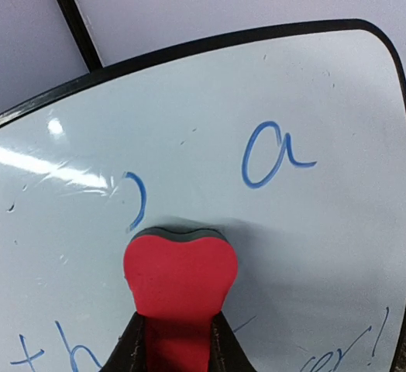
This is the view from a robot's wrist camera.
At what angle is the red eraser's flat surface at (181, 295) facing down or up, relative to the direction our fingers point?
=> 26° up
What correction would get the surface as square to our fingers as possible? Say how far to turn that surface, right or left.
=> 0°
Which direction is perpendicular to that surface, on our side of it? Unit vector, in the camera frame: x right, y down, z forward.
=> [0.09, -0.02, -1.00]
